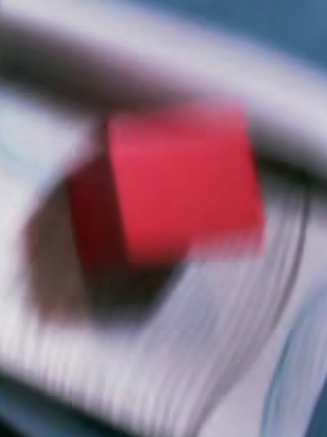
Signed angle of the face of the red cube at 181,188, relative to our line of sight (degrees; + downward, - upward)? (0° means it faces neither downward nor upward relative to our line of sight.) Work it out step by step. Normal (right, down, forward): [0.43, -0.05, -0.90]
Result: -6
